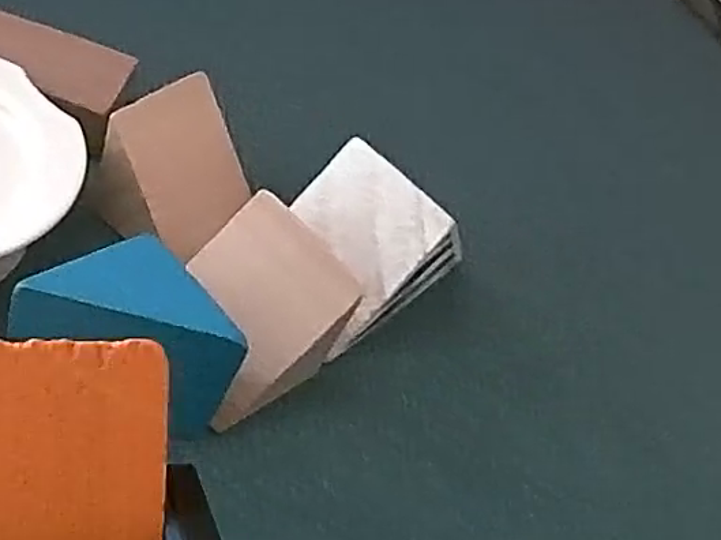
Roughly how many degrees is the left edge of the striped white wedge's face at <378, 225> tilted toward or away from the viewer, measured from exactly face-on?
8 deg away
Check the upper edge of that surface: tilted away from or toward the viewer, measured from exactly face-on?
away
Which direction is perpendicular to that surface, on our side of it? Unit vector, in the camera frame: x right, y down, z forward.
(-0.15, -0.18, -0.97)
